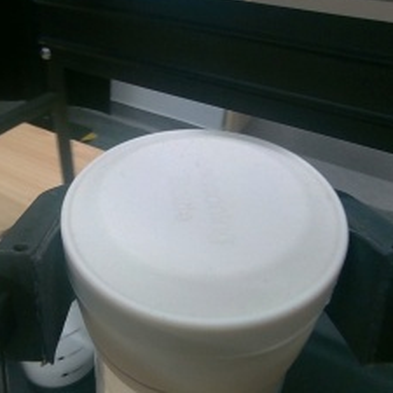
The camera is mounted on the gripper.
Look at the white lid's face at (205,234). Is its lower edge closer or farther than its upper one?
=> Closer
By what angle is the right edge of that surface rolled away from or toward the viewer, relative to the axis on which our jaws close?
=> Toward by 1°
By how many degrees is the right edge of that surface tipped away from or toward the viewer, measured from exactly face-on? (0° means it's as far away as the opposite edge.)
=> Away by 6°
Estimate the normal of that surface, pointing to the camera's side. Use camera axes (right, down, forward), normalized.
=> [0.06, -0.72, -0.69]
